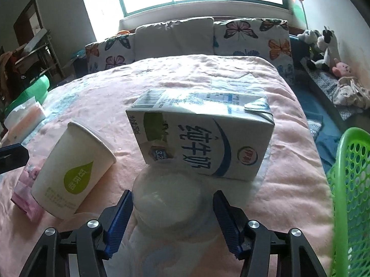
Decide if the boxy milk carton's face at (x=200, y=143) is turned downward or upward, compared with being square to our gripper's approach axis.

Downward

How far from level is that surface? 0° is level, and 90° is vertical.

86°

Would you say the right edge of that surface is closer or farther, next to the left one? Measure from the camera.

Closer

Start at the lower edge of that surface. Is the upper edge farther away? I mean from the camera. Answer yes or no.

No

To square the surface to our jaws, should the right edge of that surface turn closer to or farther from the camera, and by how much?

Turn it 19° farther from the camera

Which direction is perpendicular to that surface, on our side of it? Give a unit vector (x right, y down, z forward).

(-0.27, 0.66, -0.71)

